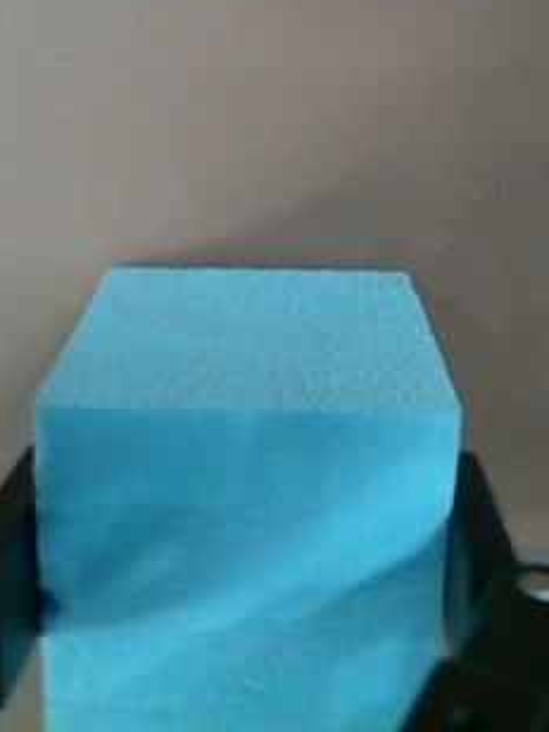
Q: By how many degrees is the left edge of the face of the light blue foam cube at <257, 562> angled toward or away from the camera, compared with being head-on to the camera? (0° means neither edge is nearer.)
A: Away from the camera by 1 degree
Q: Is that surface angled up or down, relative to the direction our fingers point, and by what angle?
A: Down by 6 degrees
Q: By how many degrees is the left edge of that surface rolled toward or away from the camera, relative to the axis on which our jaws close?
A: Toward the camera by 2 degrees
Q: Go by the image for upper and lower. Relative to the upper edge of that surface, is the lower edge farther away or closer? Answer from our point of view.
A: Farther away
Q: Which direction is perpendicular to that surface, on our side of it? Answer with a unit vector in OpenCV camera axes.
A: x=0.00, y=0.38, z=-0.92
